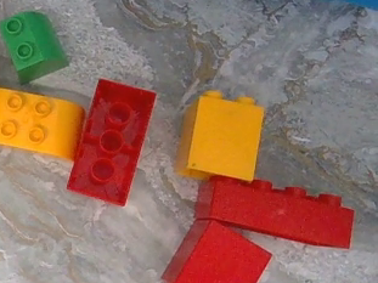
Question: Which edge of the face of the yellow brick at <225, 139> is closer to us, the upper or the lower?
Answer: the lower edge

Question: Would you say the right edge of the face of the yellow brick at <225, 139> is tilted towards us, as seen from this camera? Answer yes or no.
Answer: no

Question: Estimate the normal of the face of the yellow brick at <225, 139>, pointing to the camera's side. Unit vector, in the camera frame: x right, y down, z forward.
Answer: x=0.23, y=-0.17, z=-0.96

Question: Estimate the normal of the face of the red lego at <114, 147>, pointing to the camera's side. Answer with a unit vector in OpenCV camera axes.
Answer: x=0.20, y=-0.18, z=-0.96

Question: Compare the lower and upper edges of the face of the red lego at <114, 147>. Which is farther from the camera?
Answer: the upper edge

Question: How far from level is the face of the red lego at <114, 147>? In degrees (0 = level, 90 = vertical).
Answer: 2 deg

